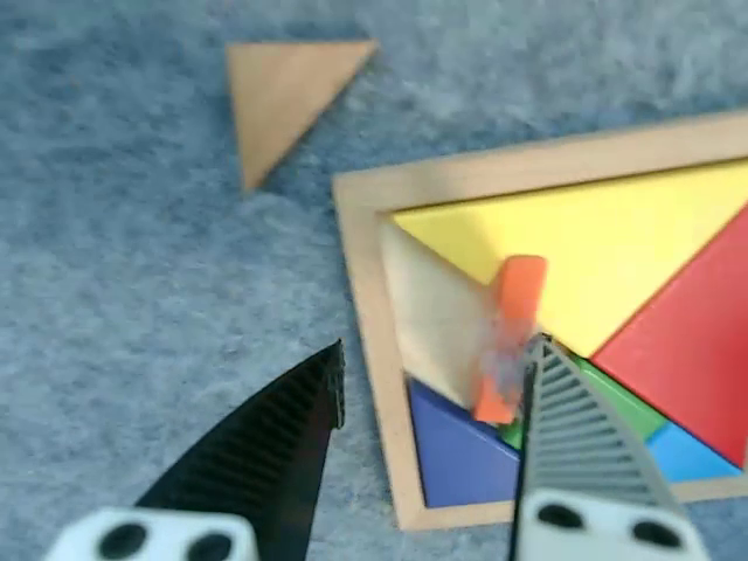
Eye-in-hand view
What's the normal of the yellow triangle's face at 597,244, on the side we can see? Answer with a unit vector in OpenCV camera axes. (-0.04, 0.37, -0.93)
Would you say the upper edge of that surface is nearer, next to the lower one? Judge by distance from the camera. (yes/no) Yes.
